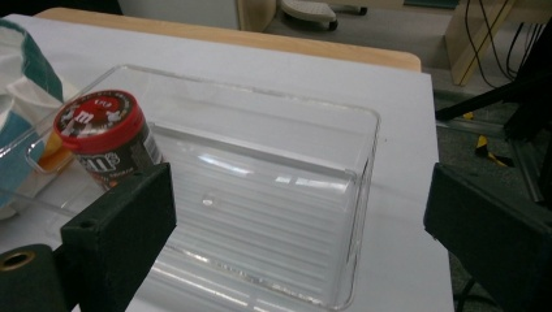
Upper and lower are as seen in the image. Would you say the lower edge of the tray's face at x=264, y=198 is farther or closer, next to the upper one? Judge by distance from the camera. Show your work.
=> Normal (right, down, forward): (-0.01, -0.67, -0.74)
Result: closer
